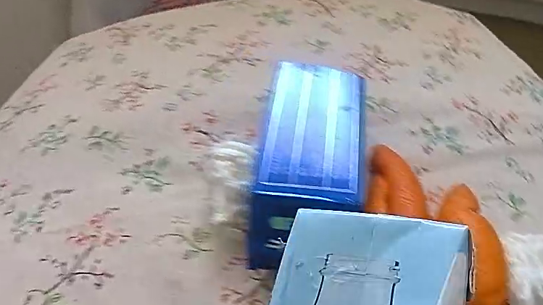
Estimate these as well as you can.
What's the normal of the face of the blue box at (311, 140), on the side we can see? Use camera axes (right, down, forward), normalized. (0.00, -0.67, -0.74)
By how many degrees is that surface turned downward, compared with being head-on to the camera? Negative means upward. -44
